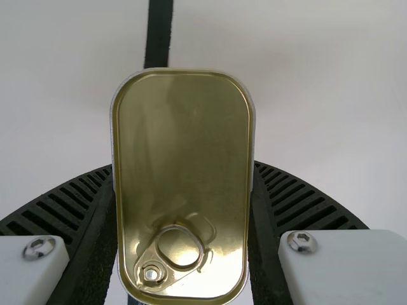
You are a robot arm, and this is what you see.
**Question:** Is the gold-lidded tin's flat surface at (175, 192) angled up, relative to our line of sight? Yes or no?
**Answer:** No.

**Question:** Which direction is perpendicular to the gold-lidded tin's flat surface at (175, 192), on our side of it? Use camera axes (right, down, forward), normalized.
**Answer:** [0.00, 0.07, -1.00]

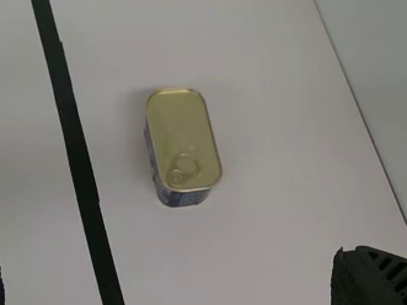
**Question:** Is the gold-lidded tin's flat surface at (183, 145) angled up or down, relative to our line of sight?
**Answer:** Up.

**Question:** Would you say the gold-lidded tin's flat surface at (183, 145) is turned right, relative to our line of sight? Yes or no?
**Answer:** Yes.

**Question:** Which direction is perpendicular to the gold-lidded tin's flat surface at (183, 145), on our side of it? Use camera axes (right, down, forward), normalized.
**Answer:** [0.18, -0.42, -0.89]

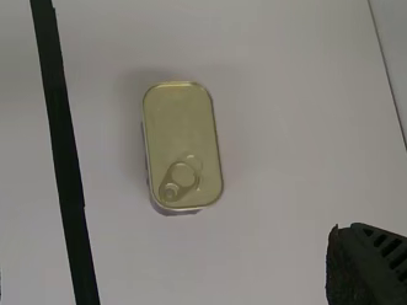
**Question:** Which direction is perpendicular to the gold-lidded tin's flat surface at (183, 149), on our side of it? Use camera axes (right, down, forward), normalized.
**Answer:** [0.17, -0.25, -0.95]

